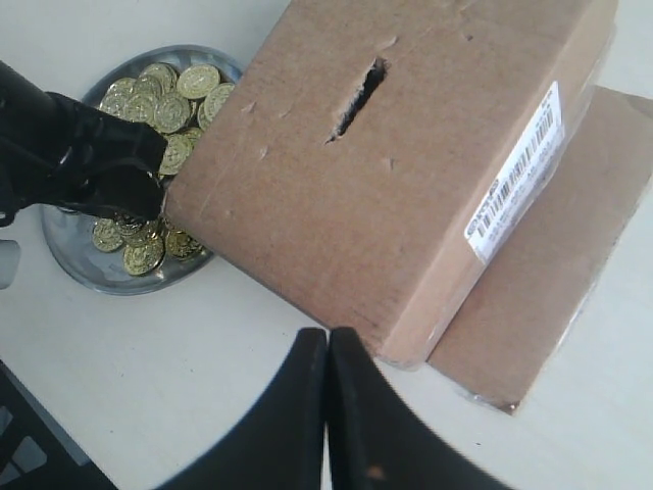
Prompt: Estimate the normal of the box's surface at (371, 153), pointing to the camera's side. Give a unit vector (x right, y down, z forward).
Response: (-0.31, -0.27, -0.91)

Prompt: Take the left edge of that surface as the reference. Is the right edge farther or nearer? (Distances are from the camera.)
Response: Nearer

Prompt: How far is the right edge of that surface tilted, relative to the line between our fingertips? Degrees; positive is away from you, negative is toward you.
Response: -20

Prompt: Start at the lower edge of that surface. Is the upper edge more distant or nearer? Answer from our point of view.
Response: More distant

